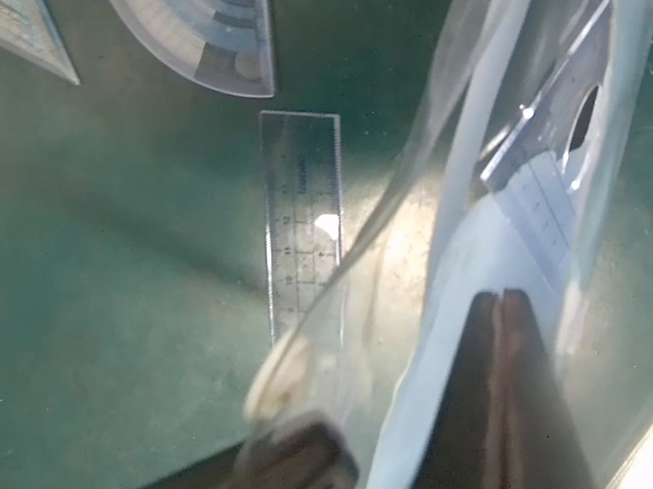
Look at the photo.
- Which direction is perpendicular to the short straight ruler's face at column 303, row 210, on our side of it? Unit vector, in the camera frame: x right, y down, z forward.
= x=-0.37, y=0.47, z=-0.80
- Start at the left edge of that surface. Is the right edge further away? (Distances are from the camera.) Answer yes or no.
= No.
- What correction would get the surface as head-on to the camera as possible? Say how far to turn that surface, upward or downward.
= Turn it upward by 28°.
